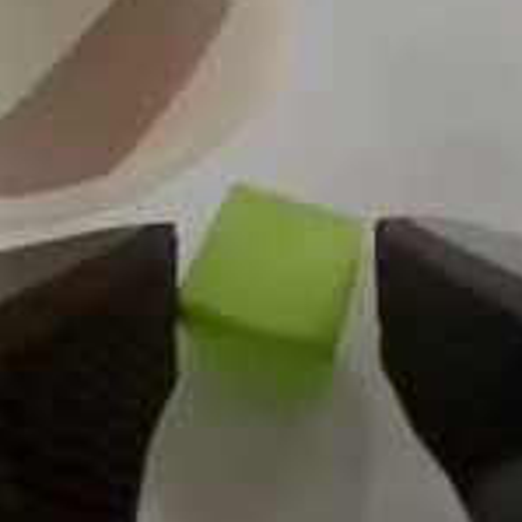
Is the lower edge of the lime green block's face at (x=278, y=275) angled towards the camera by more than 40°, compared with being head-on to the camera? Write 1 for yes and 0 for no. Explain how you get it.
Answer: Normal (right, down, forward): [0.06, -0.44, -0.90]
Result: 0
